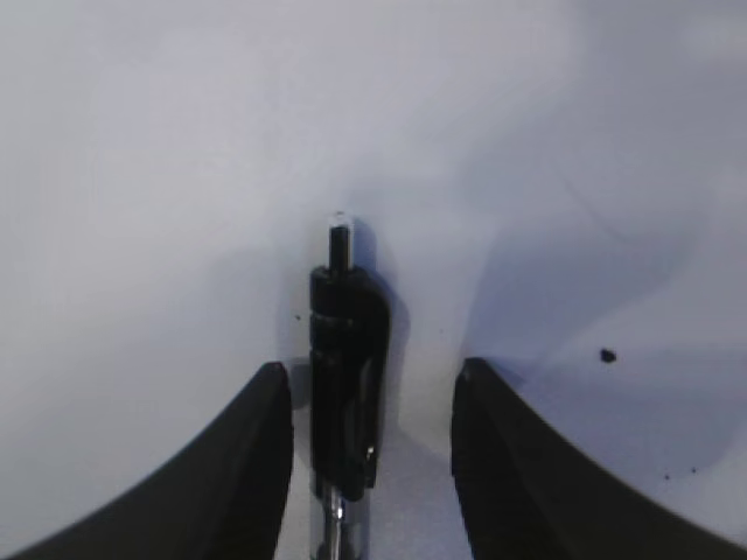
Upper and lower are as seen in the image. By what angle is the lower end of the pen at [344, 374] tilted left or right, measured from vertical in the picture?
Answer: Left by 1 degree
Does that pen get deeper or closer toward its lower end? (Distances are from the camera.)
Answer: Deeper
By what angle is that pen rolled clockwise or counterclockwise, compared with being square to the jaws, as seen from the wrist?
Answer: Clockwise by 1 degree
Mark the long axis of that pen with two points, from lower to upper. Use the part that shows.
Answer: [341, 559] and [347, 213]
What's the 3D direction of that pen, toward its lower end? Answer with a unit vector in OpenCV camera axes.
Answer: (-0.02, 0.97, 0.24)
